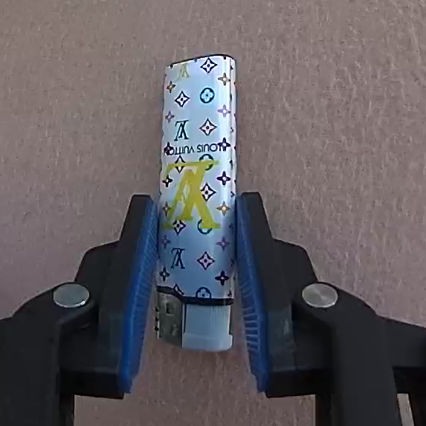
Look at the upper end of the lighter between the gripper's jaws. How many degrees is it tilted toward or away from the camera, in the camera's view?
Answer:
away by 3 deg
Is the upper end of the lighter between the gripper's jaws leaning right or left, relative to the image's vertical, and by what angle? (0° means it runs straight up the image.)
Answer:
right by 1 deg
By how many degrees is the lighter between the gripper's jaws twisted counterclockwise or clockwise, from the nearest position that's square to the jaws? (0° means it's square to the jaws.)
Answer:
clockwise by 1 deg
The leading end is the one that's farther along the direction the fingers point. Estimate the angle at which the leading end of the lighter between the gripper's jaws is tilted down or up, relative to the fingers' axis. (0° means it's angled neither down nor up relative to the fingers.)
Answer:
up by 58 deg
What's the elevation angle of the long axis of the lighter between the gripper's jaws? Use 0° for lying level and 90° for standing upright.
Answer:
0 deg
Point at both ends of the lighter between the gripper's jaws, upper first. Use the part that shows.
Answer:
(x=198, y=55) and (x=194, y=351)
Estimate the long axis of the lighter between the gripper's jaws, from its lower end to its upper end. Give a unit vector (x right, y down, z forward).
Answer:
(0.01, -1.00, 0.03)
